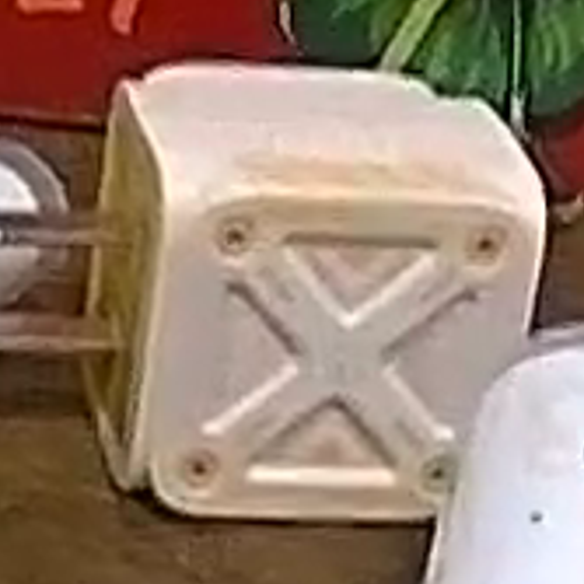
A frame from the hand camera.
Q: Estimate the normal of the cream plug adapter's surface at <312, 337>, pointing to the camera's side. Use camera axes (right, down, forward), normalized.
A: [0.23, 0.44, -0.87]
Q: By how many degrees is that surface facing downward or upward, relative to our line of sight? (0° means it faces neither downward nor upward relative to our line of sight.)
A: down by 28°
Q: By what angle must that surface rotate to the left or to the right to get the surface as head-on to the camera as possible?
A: turn it left by 15°
